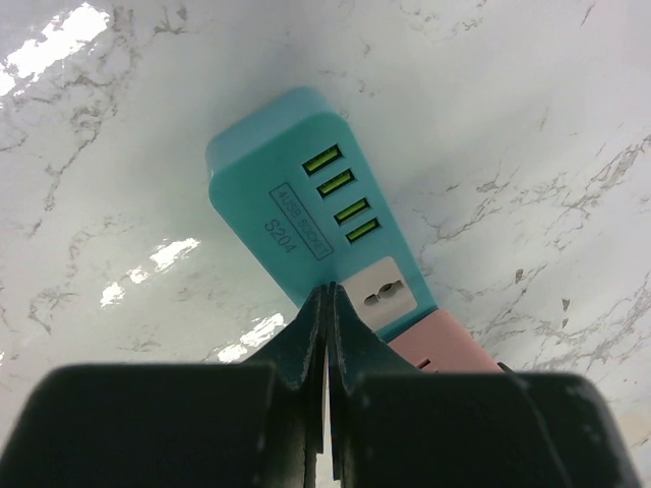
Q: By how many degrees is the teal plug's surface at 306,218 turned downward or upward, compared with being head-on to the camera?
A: 28° down
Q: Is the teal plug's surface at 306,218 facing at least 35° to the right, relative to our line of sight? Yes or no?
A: no
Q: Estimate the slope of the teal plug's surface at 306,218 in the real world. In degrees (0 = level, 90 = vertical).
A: 5°
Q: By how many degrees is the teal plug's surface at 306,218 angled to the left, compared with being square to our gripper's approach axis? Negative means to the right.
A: -16
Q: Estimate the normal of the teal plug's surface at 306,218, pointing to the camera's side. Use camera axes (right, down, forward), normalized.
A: [0.26, 0.52, -0.82]
